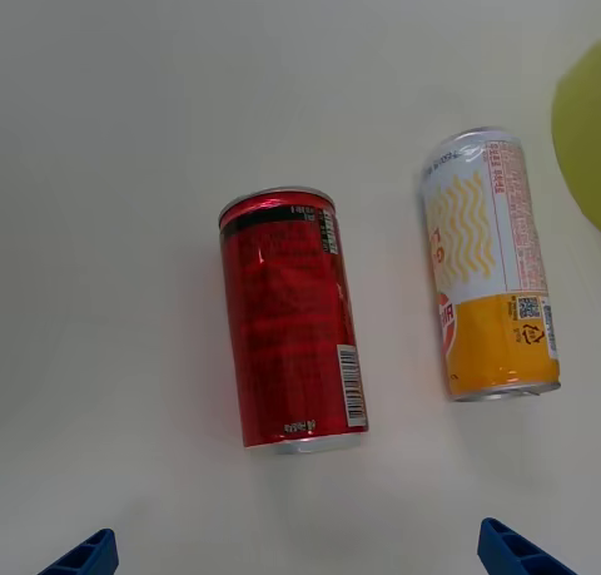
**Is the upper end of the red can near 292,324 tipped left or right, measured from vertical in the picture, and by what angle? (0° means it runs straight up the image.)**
left by 6°

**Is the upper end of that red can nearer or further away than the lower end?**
further away

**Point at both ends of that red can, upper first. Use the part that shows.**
277,188 and 307,451

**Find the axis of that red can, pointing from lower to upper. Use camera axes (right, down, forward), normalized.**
x=-0.11, y=-0.94, z=0.31

